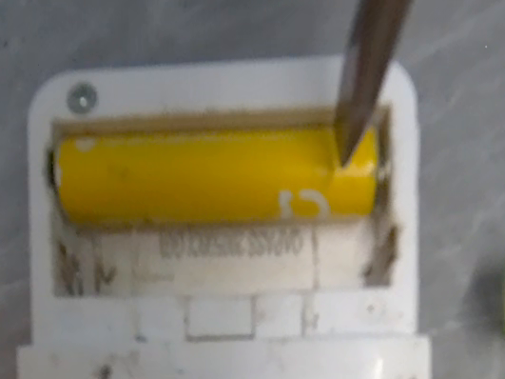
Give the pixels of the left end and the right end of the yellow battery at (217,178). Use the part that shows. (54,178) and (377,179)
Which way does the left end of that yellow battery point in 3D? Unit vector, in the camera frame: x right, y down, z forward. x=-1.00, y=-0.01, z=0.05
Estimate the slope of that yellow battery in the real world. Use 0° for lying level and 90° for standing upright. 16°.
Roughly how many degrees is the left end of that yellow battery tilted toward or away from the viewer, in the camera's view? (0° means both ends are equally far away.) Away by 6°.
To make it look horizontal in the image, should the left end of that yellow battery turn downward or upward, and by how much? 0°.
